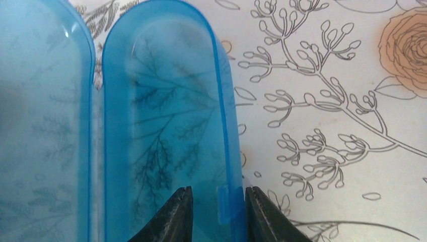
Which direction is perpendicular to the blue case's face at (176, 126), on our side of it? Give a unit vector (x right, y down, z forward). x=-0.16, y=-0.11, z=-0.98
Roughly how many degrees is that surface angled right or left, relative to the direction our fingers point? left by 9 degrees
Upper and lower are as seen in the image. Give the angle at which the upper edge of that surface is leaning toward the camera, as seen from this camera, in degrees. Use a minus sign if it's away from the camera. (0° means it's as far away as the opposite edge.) -5
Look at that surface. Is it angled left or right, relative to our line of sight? left
